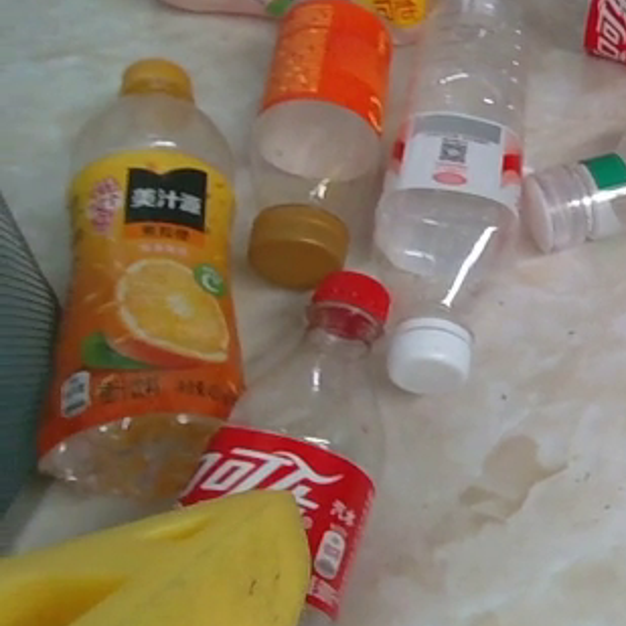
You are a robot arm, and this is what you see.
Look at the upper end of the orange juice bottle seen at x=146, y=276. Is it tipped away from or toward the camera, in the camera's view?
Away
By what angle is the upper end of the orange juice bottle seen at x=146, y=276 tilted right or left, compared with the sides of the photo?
Right by 4 degrees
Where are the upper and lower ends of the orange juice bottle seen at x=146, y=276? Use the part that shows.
x=162, y=60 and x=130, y=500
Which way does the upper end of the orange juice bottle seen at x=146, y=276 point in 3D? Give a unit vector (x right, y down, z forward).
[-0.07, -0.82, 0.57]
